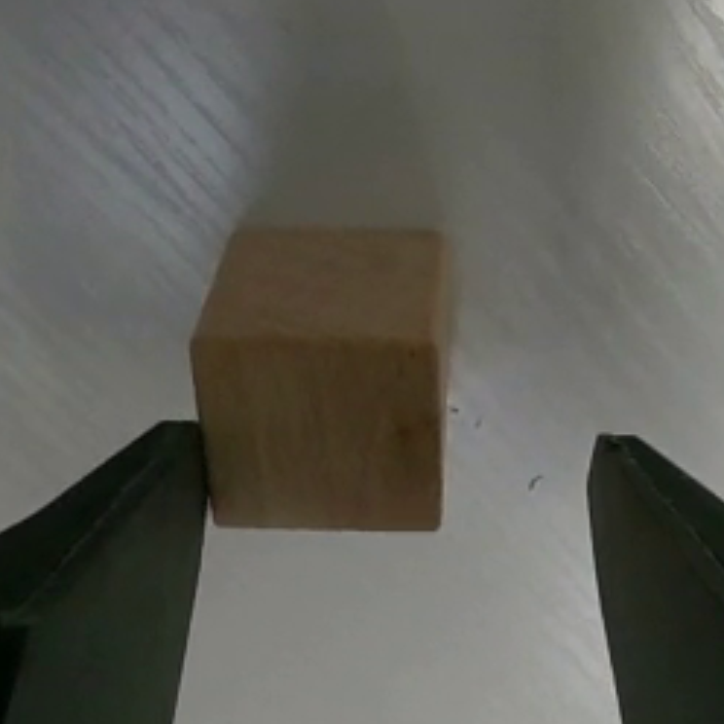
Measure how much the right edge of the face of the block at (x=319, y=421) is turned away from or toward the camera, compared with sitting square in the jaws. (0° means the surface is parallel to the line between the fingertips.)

toward the camera by 3 degrees

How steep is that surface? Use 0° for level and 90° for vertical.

1 degree

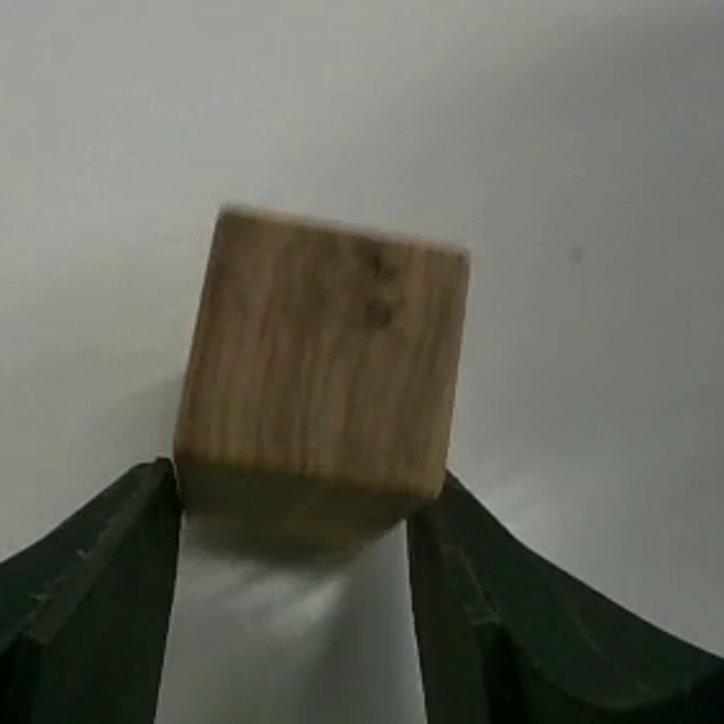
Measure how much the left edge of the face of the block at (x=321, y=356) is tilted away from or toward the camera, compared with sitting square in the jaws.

toward the camera by 6 degrees

